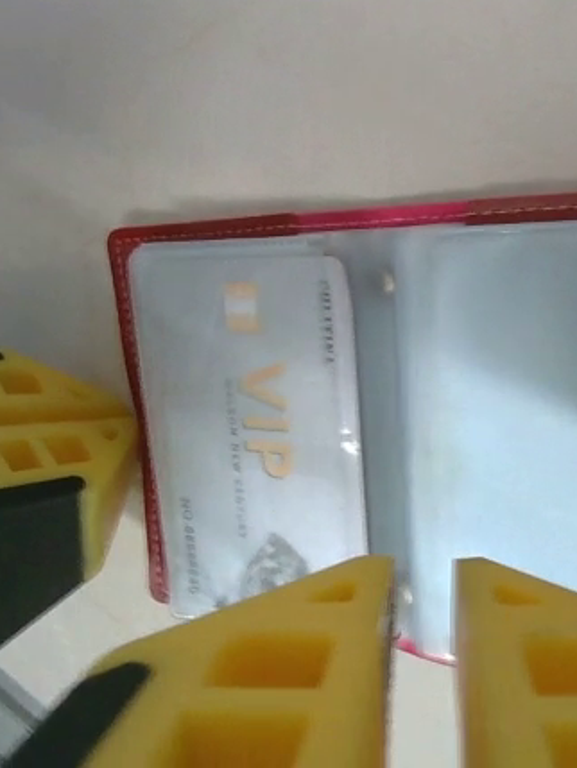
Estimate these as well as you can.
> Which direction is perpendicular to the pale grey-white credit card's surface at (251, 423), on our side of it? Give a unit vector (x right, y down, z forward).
(-0.60, 0.20, -0.77)
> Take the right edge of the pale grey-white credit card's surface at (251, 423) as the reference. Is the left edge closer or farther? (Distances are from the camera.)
Farther
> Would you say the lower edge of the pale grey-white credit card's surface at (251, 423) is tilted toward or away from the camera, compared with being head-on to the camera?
Away
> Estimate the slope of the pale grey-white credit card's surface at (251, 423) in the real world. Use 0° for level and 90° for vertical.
1 degree
